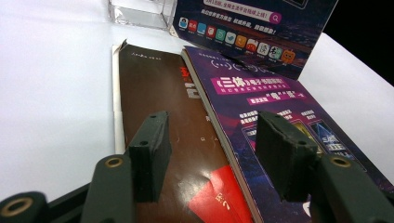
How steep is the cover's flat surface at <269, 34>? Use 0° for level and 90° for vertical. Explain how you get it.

Normal (right, down, forward): [-0.13, 0.35, -0.93]
Up: [0.30, -0.66, -0.69]
Result: 68 degrees.

